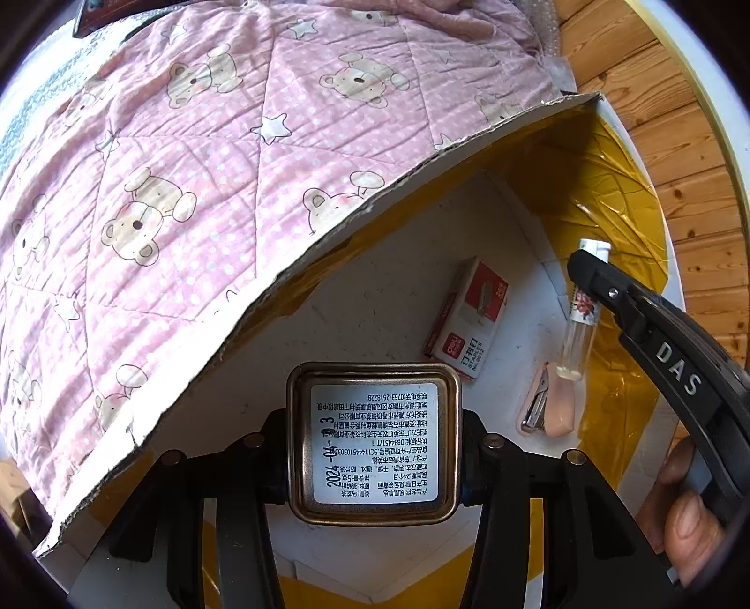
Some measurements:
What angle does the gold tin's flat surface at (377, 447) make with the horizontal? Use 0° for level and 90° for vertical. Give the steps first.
Normal (right, down, forward): [0.07, -0.27, -0.96]
Up: [0.30, -0.06, -0.95]
Result: 18 degrees.
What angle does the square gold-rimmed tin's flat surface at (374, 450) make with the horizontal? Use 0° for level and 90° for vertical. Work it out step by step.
Normal (right, down, forward): [0.07, -0.27, -0.96]
Up: [0.30, -0.06, -0.95]
Result: 18 degrees.
